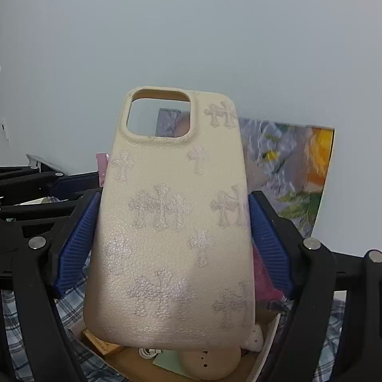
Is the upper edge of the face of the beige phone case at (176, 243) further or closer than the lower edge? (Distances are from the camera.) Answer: Further
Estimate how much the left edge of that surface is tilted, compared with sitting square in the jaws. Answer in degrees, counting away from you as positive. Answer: -2
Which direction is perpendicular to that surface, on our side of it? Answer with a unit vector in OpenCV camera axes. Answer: x=0.11, y=-0.48, z=-0.87
